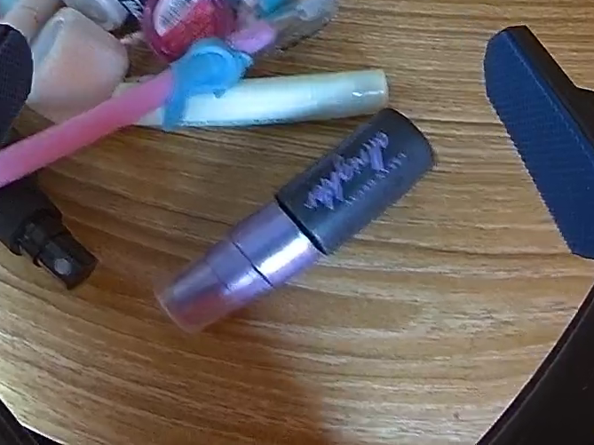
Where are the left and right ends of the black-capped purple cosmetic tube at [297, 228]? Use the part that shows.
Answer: [169, 315] and [416, 127]
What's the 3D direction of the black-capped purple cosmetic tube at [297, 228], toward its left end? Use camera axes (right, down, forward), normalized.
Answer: x=-0.77, y=0.64, z=0.01
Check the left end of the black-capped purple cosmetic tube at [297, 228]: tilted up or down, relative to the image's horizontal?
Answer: down
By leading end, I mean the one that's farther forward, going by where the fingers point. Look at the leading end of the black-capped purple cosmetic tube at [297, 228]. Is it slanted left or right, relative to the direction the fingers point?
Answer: right
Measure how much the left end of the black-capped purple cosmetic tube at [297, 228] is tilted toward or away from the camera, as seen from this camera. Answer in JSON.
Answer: {"direction": "away", "degrees": 1}
